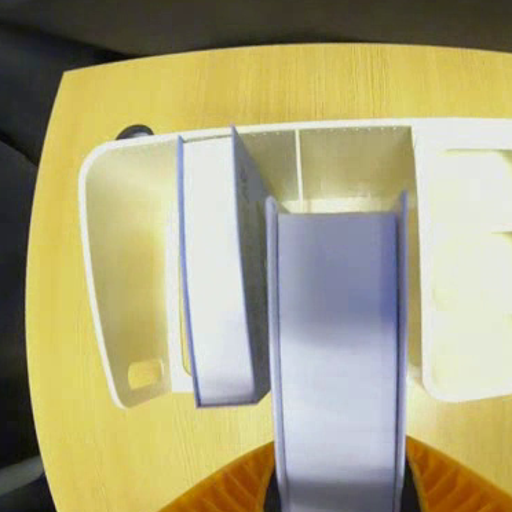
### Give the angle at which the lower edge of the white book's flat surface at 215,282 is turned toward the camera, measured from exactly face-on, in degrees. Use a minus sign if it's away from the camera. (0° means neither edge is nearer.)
2

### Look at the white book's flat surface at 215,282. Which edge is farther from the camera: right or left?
Left

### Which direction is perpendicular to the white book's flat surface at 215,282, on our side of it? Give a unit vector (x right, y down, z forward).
(-0.16, -0.11, -0.98)

